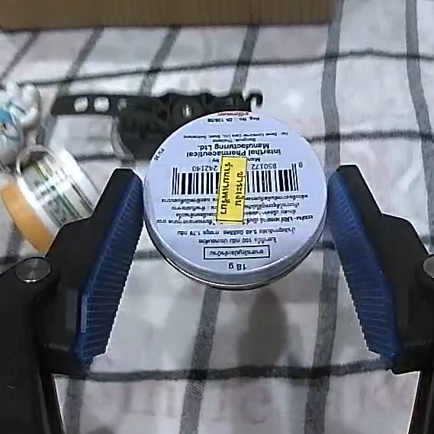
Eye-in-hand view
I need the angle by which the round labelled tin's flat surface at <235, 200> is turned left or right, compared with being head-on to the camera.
Left by 2 degrees.
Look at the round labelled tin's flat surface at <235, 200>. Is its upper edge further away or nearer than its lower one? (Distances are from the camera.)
Further away.
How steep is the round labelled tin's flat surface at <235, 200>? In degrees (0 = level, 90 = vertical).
8 degrees.
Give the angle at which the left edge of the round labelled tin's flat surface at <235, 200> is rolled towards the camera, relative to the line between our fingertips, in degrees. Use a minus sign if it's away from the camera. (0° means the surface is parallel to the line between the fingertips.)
-2
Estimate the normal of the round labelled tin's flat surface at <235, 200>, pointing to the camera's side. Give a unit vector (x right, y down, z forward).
(-0.06, -0.25, -0.97)
